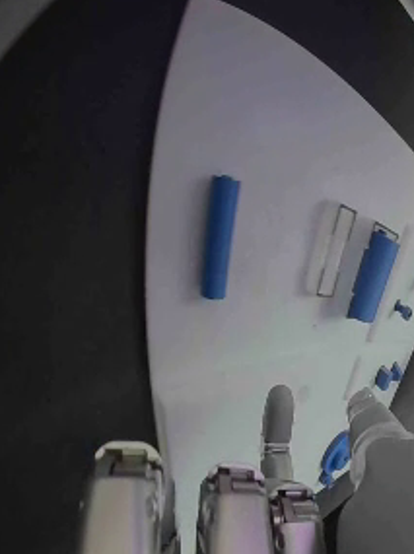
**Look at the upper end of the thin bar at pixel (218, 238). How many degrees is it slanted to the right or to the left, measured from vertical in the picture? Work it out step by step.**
Ends: upper (225, 175); lower (213, 300)
Result: 5 degrees right.

